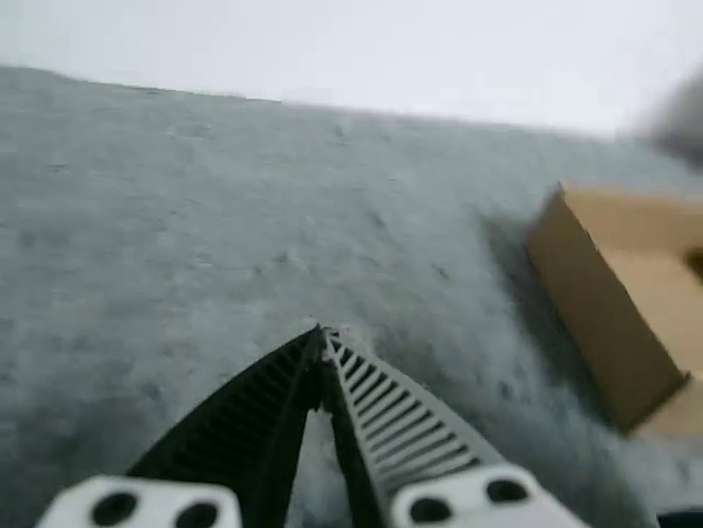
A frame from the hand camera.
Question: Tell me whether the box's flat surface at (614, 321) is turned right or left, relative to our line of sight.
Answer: Left

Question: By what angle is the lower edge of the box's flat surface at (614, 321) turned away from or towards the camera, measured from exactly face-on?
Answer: 5 degrees towards

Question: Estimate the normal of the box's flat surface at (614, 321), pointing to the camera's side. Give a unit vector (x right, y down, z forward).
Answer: [-0.97, -0.10, -0.20]

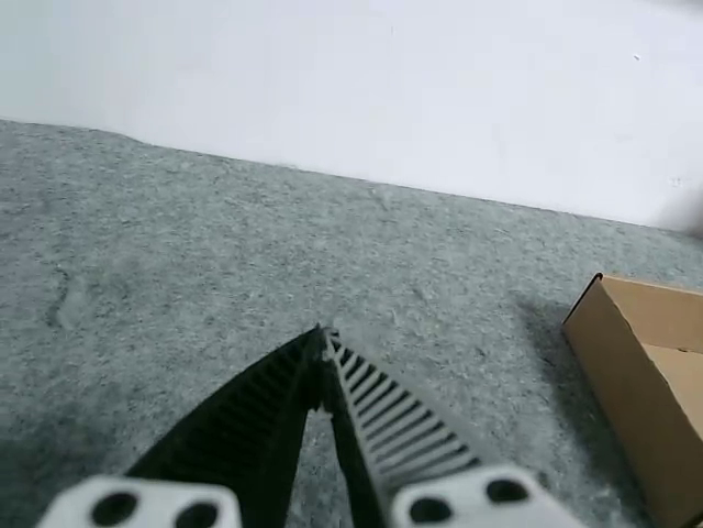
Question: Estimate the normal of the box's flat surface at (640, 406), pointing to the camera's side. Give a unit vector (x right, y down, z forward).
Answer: [-0.97, -0.19, -0.13]

